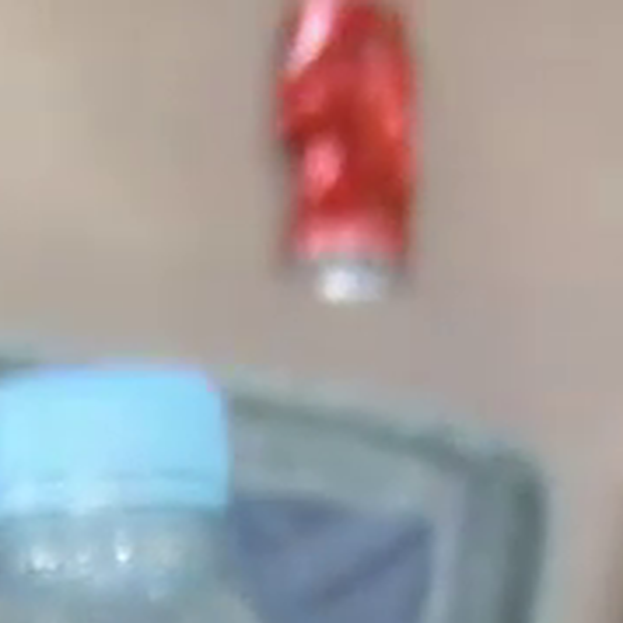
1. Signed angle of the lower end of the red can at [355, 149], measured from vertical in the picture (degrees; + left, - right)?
-1
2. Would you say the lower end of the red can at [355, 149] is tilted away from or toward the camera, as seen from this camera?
Toward
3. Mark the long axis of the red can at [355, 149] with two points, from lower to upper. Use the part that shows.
[357, 300] and [350, 0]
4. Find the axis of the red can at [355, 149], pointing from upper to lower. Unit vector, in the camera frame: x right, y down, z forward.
(-0.02, 0.96, -0.26)
